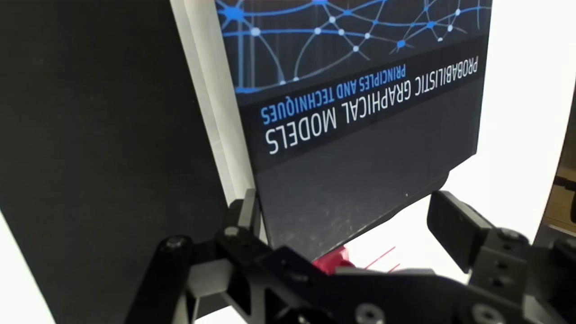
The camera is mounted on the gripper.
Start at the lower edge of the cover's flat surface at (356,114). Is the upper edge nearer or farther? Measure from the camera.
Nearer
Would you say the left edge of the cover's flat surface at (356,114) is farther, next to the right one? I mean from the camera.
Nope
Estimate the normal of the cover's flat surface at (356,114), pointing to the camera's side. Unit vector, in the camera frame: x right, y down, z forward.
[0.57, 0.25, -0.78]
